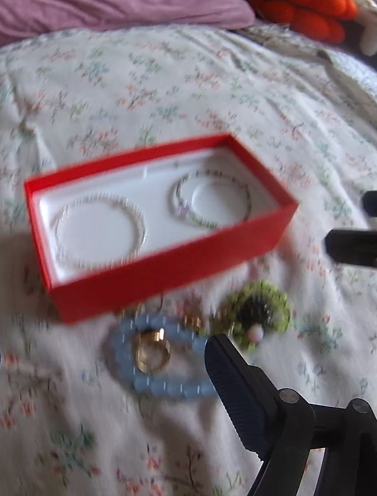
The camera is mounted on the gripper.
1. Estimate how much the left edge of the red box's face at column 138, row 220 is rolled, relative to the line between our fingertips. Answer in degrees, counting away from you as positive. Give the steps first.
Normal (right, down, forward): x=0.22, y=-0.50, z=-0.84
Line between the fingertips: x=0.95, y=0.01, z=0.31
Result: 3
